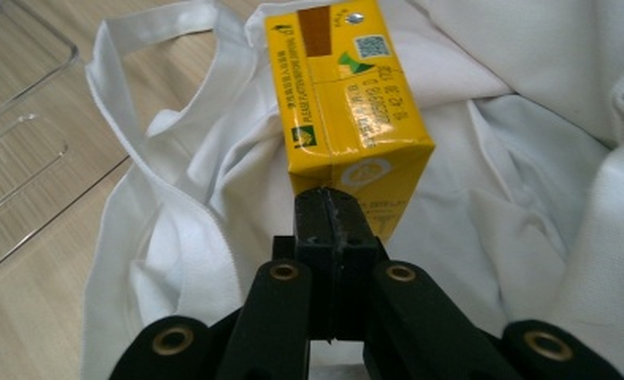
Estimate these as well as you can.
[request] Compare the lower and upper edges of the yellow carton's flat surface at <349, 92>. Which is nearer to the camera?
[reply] Lower
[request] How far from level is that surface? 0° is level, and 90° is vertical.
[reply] 11°
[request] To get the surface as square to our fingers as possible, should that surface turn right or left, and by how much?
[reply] Turn it right by 11°
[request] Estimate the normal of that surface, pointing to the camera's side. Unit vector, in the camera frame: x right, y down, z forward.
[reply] [-0.09, -0.28, -0.96]
